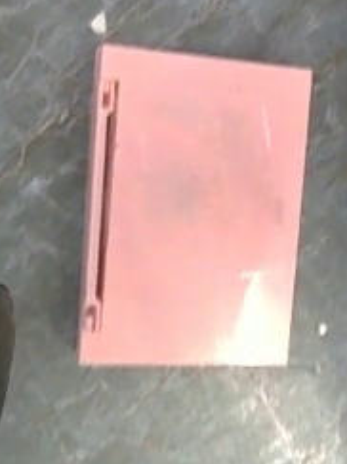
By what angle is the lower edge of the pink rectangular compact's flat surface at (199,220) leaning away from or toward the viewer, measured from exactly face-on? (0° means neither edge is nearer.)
away from the viewer by 7°
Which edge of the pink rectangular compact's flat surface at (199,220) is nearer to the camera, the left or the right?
the left edge
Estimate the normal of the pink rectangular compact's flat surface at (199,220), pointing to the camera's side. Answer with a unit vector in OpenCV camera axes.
[0.24, 0.13, -0.96]
